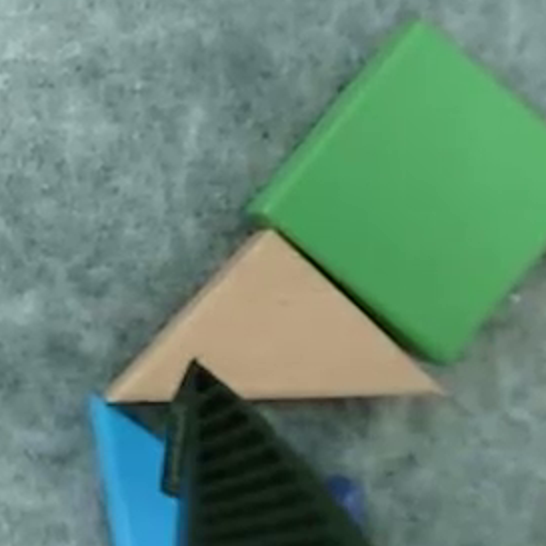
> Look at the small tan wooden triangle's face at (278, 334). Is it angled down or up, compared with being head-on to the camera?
Down
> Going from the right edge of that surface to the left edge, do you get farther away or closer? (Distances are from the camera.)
Closer
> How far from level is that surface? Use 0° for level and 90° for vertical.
4 degrees
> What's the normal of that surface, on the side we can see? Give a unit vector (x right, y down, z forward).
x=0.26, y=0.09, z=-0.96
